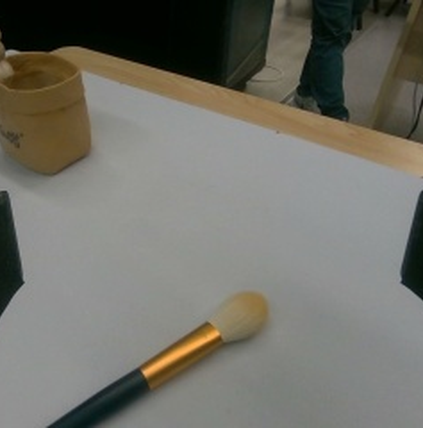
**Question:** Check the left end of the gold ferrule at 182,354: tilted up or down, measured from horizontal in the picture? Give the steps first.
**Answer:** Ends: left 145,379; right 218,330
Result: down

